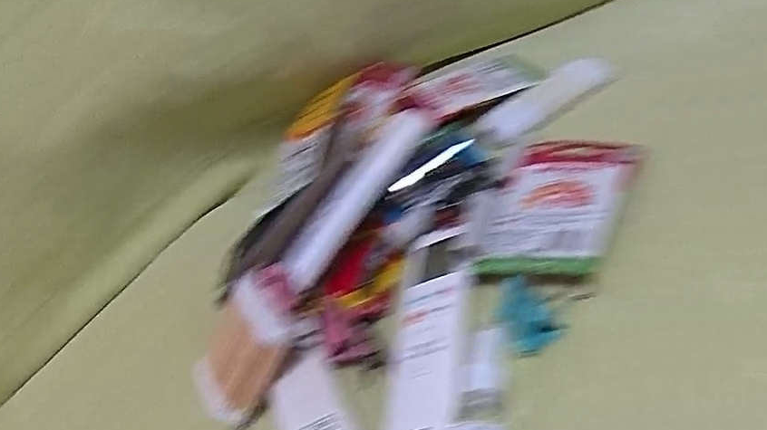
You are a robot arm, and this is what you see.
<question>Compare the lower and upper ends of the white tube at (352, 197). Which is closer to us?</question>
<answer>lower</answer>
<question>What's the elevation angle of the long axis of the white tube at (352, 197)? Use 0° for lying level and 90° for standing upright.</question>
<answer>13°</answer>
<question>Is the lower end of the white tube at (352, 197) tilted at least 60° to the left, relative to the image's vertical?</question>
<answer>no</answer>
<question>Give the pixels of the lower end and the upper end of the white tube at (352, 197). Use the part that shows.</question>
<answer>(287, 288) and (423, 109)</answer>
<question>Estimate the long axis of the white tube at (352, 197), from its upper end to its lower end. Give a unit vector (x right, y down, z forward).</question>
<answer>(-0.60, 0.78, -0.18)</answer>
